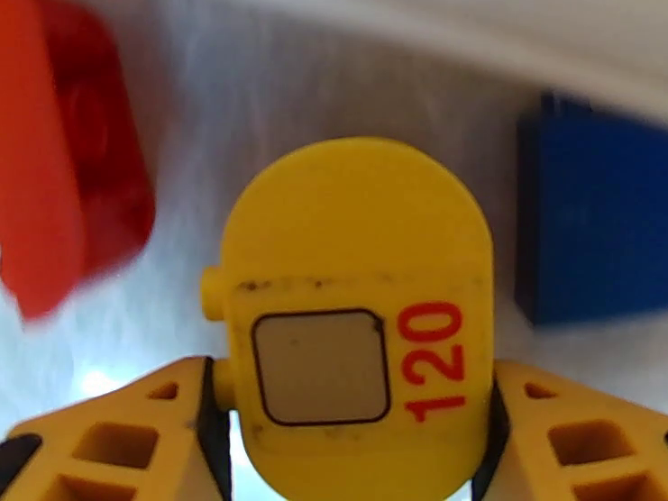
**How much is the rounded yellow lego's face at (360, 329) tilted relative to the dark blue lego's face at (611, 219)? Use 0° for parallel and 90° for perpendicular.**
3 deg

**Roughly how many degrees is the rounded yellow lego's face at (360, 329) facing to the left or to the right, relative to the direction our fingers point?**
2 deg left

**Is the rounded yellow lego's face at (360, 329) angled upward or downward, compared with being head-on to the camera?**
down

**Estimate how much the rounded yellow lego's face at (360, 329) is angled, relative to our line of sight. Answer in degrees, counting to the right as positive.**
0

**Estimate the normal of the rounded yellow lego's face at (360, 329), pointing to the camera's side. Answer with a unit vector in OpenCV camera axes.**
x=-0.04, y=0.17, z=-0.98

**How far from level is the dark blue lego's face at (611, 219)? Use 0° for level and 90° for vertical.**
0 deg

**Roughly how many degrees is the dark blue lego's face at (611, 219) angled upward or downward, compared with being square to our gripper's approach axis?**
32 deg up

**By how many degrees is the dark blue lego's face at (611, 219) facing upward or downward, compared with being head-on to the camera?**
10 deg down

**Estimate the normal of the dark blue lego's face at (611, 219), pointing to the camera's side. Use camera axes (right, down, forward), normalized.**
x=-0.07, y=0.21, z=-0.98

